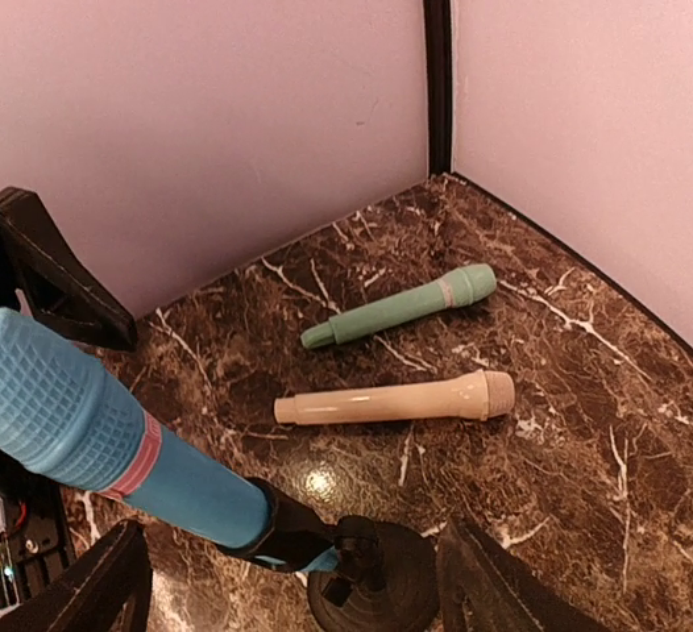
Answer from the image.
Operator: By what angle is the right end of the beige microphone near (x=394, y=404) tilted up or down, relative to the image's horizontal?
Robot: 5° up
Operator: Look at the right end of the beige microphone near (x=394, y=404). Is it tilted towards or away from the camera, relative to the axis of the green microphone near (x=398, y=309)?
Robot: towards the camera
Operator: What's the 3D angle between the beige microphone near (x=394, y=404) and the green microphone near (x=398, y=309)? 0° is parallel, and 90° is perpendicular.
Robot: 17°
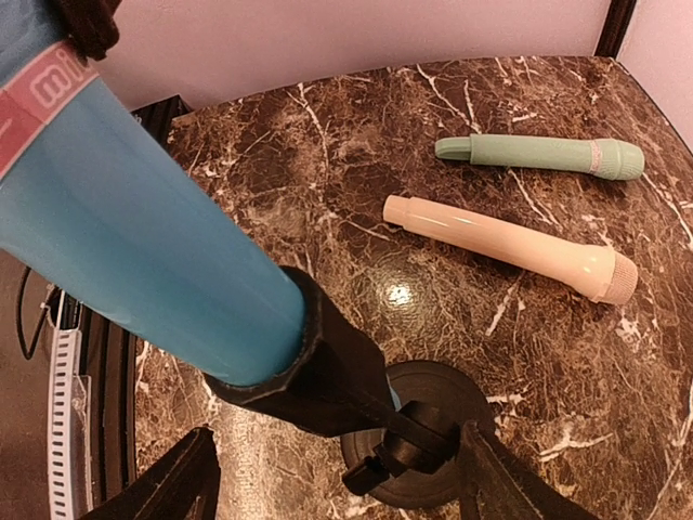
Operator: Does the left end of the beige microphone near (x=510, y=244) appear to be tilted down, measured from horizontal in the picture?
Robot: no
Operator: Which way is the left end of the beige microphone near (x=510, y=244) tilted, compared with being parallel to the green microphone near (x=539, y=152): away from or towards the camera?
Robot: away from the camera
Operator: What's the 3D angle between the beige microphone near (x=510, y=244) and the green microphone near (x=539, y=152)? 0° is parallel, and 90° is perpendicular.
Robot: 18°
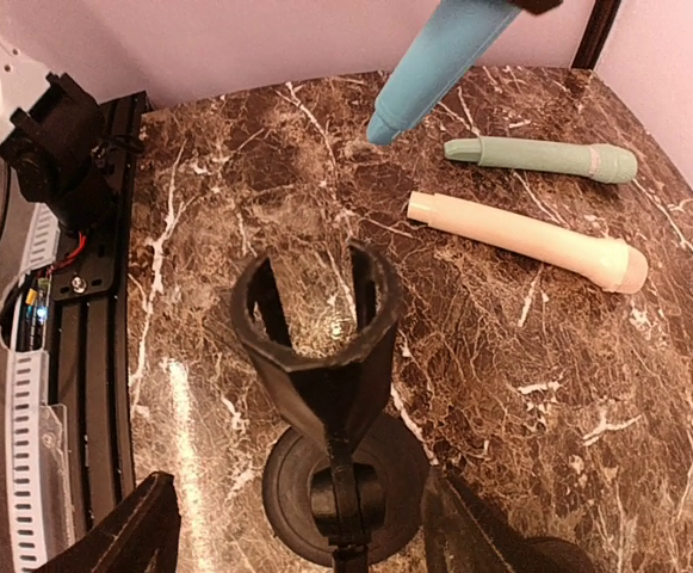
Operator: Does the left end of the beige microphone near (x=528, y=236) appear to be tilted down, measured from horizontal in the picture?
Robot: no
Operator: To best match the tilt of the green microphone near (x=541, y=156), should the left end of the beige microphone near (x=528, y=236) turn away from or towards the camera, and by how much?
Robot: turn it 11° towards the camera
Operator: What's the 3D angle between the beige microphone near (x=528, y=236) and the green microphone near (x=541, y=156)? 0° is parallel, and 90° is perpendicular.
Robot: 18°
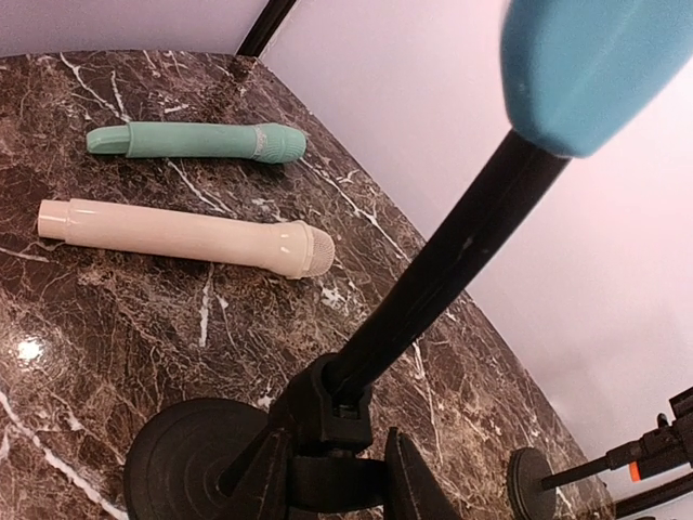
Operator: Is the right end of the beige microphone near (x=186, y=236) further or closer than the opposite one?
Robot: further
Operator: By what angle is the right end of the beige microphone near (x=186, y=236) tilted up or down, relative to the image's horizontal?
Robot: 8° down
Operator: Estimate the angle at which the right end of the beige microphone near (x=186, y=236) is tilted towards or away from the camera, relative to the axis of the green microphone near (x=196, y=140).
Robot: 10° towards the camera
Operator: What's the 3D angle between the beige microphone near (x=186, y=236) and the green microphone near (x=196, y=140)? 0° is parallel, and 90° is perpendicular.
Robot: 16°
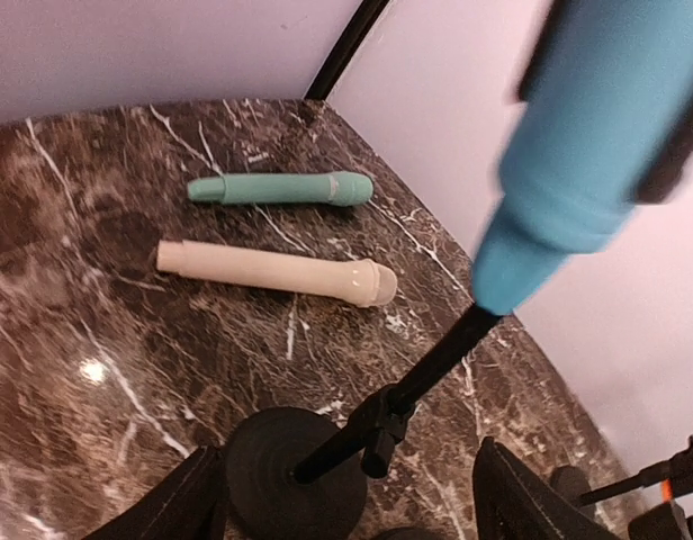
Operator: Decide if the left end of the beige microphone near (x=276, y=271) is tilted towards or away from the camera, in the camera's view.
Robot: towards the camera
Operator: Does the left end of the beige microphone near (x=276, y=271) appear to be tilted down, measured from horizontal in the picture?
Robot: no
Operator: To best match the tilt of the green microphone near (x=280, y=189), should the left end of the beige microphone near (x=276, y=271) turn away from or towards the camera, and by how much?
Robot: turn it 10° towards the camera
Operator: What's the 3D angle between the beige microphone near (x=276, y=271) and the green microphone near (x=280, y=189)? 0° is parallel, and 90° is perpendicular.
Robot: 17°
